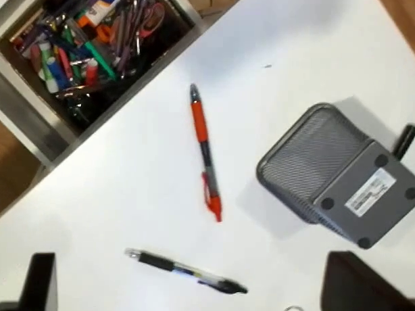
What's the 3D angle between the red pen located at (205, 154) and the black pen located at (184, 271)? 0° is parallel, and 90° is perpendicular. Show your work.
Ends: upper (193, 84); lower (217, 222)
Axis, lower to upper (right, down, forward): x=-0.17, y=-0.95, z=-0.26
Other ends: right (247, 292); left (125, 250)
Other axis, left to right: x=0.88, y=0.36, z=0.31
Result: 55 deg
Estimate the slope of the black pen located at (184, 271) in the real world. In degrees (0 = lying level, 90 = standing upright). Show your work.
Ends: left (125, 250); right (247, 292)
Axis, right to left (right, down, forward): x=-0.88, y=-0.36, z=-0.31
Up: x=0.18, y=0.22, z=-0.96
Result: 3 deg
